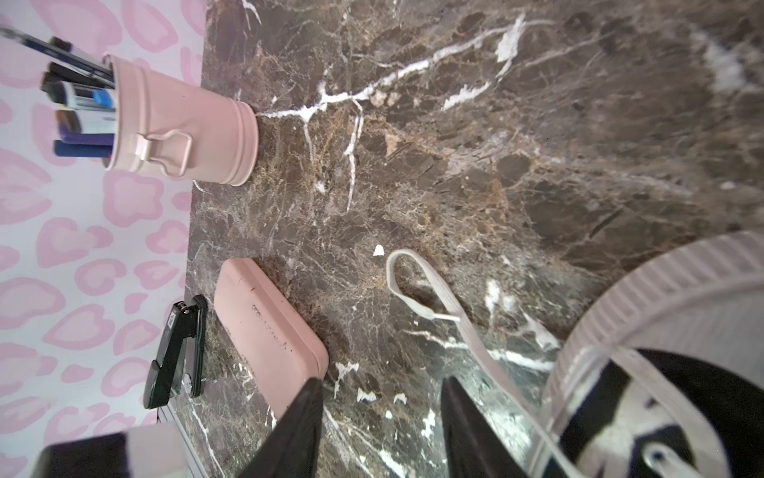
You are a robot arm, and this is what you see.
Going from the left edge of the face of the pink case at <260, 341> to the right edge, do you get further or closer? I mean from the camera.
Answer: Closer.
